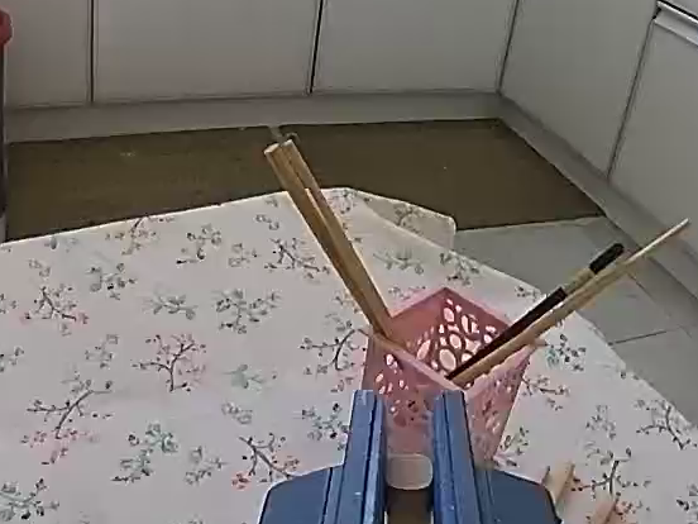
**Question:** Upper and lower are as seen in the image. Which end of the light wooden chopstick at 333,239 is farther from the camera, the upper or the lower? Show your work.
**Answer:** Ends: upper 275,142; lower 391,337
Axis, lower to upper (right, down, forward): x=-0.46, y=-0.77, z=-0.45
Result: lower

